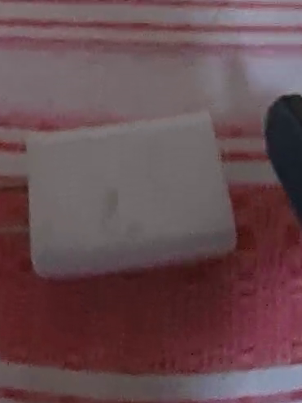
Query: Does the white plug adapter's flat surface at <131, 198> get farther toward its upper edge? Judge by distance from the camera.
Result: yes
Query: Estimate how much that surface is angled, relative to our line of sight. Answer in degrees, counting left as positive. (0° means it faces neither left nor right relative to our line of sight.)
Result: 0
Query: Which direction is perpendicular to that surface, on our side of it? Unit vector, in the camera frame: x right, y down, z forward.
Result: x=0.04, y=-0.26, z=-0.97
